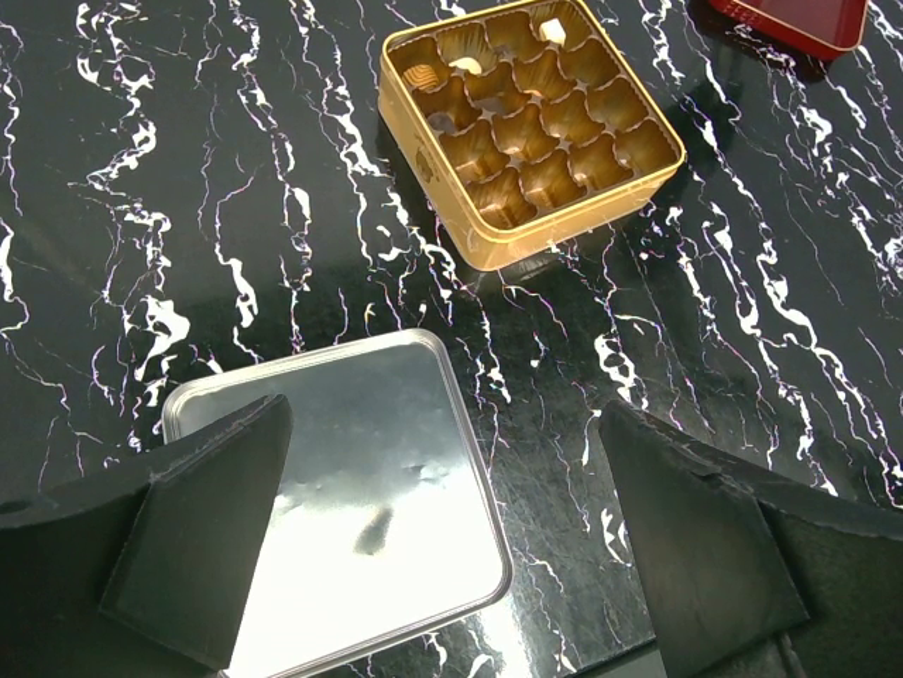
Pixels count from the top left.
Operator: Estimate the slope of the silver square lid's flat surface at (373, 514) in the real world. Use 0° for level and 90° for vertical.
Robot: 1°
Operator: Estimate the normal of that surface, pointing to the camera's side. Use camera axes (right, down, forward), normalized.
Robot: (0.17, -0.31, -0.94)
